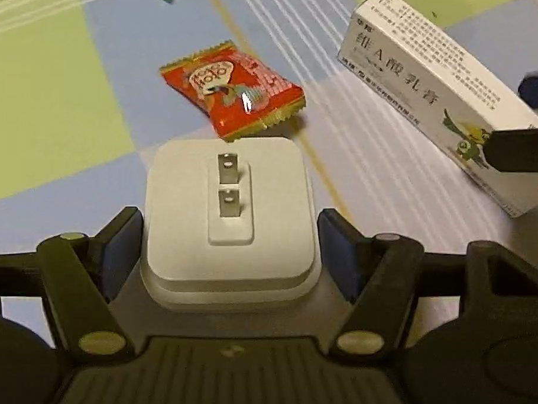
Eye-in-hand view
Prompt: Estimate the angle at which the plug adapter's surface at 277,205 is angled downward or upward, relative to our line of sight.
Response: up by 23 degrees

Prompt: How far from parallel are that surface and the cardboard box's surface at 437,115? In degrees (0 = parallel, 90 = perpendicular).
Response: 87 degrees

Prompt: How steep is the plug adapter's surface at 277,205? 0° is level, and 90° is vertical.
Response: 7 degrees

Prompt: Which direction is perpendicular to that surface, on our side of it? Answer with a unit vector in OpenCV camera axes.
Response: x=0.07, y=-0.40, z=-0.91

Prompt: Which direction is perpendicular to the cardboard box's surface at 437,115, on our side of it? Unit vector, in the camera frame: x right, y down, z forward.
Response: x=-0.71, y=0.64, z=-0.29

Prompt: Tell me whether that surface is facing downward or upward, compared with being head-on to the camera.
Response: down

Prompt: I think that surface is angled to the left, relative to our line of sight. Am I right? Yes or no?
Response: yes

